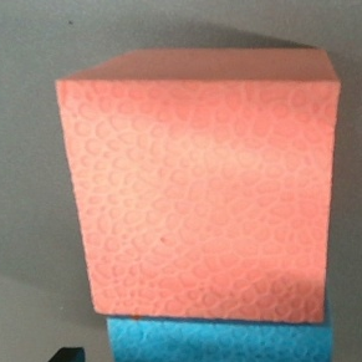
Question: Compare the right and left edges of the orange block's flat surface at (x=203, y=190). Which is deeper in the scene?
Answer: the left edge

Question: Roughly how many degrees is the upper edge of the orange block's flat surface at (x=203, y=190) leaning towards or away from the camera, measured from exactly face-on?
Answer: 24° towards the camera

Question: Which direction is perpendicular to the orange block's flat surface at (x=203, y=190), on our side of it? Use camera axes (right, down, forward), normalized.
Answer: [-0.22, 0.38, -0.90]

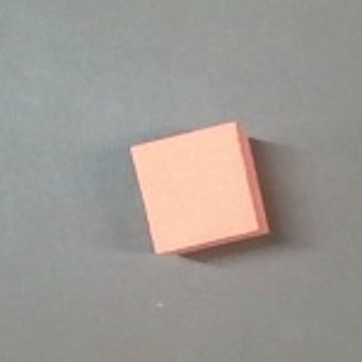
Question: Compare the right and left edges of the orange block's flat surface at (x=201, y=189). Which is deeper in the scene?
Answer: the left edge

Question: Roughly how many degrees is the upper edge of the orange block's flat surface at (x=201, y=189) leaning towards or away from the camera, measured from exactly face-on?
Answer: 3° away from the camera

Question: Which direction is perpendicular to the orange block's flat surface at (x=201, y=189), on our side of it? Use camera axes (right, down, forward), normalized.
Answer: [-0.18, -0.05, -0.98]

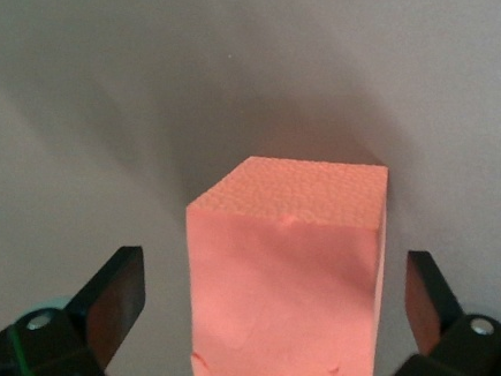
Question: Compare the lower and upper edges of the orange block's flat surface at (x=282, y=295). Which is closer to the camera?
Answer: the upper edge

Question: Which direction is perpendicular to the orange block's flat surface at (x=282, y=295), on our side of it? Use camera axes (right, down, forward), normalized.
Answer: [-0.33, 0.38, -0.86]

